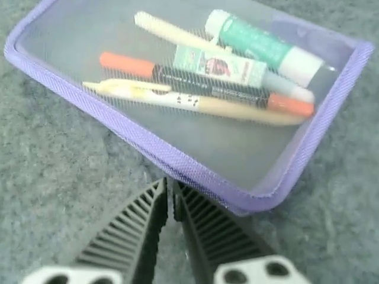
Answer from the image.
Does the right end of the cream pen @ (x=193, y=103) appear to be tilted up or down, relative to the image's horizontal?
down
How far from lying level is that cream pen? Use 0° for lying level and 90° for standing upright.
3 degrees
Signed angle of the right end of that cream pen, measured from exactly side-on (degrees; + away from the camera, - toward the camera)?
-6
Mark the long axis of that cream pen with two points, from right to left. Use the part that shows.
(x=304, y=123) and (x=82, y=83)
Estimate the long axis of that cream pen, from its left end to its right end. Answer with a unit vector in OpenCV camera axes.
(0.98, 0.19, -0.07)
